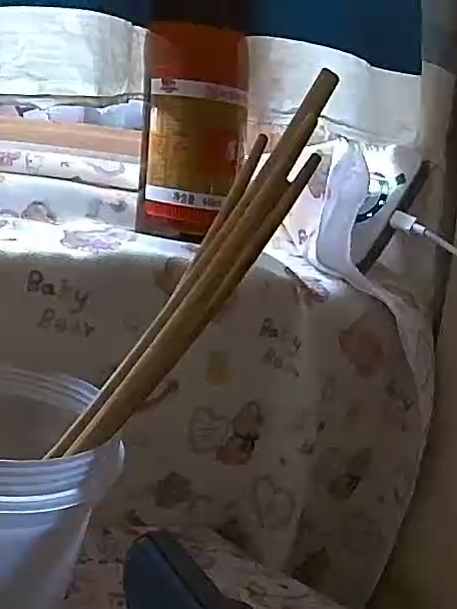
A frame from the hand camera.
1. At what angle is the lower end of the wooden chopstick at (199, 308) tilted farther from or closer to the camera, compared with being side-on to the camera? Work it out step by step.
Ends: lower (74, 460); upper (310, 149)
Axis, upper to lower (right, down, forward): x=-0.62, y=0.77, z=-0.14
Result: 7 deg closer
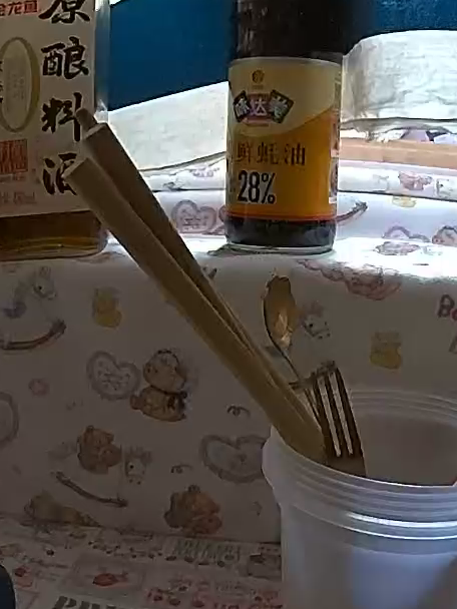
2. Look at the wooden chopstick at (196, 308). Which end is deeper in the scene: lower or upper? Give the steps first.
Ends: upper (73, 161); lower (321, 456)
Axis, lower to upper (right, down, forward): x=-0.54, y=-0.68, z=-0.50
Result: lower
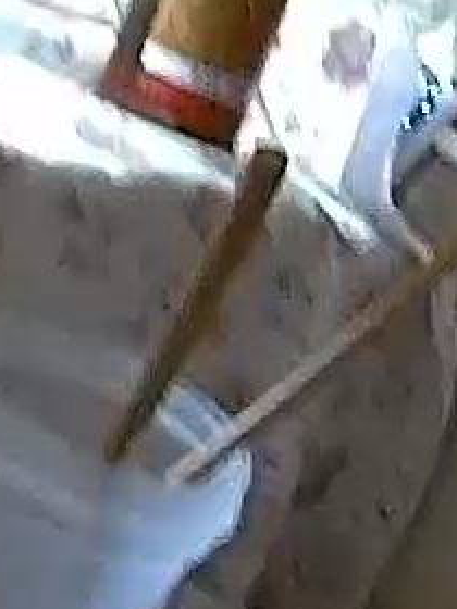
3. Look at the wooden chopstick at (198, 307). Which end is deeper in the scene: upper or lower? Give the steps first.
Ends: upper (281, 148); lower (107, 463)
Axis, lower to upper (right, down, forward): x=0.36, y=-0.58, z=-0.74
Result: lower
